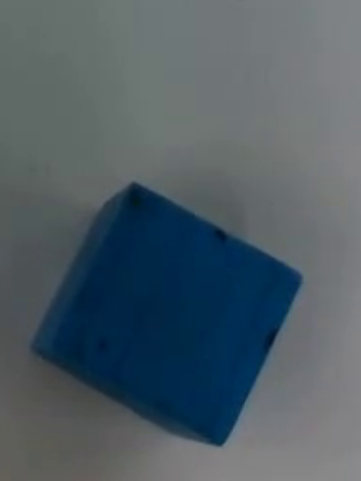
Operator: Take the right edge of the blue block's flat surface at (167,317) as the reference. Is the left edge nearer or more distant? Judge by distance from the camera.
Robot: Nearer
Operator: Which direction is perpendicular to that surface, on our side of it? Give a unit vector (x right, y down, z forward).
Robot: x=0.20, y=-0.13, z=-0.97
